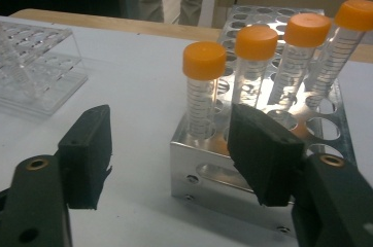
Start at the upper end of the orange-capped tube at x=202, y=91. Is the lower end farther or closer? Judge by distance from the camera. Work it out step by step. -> Ends: lower x=200, y=138; upper x=204, y=41
Axis, upper to lower (right, down, forward): x=0.02, y=0.69, z=0.72
Result: Farther.
